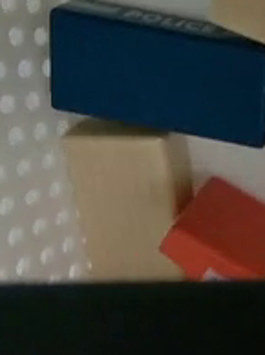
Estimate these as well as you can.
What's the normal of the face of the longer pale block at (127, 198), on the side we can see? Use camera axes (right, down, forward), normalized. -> (-0.46, 0.46, -0.76)
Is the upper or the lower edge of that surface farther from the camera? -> Lower.
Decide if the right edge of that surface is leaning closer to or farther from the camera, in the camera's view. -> Closer.
